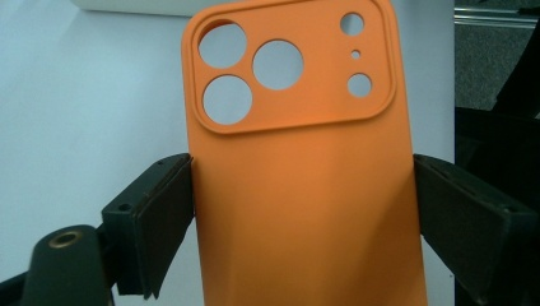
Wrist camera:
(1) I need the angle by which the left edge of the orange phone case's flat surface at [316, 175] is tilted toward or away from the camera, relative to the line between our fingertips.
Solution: away by 4°
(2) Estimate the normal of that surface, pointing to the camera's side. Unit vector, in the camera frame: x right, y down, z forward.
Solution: (-0.07, 0.01, -1.00)
